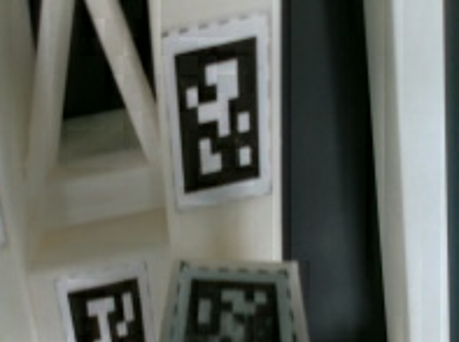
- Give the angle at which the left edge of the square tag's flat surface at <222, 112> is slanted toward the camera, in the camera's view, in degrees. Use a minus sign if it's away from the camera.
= 5
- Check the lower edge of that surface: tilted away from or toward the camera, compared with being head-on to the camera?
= Away
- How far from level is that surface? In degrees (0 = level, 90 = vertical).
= 2°
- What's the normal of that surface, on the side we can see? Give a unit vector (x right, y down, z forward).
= (0.09, 0.29, -0.95)
